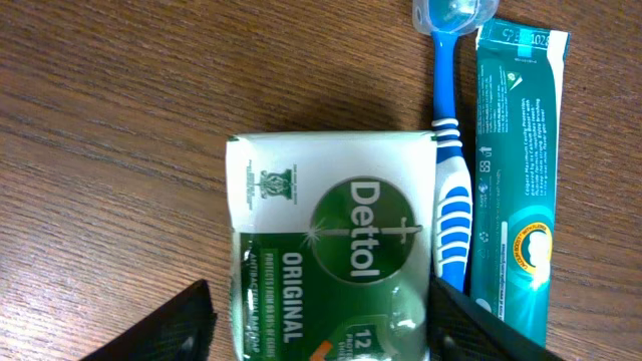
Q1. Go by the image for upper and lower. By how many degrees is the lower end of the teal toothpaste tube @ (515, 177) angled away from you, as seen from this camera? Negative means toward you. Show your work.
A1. Ends: lower (513, 339); upper (516, 14)
Axis, upper to lower (right, down, forward): x=-0.04, y=1.00, z=-0.05
Result: -5

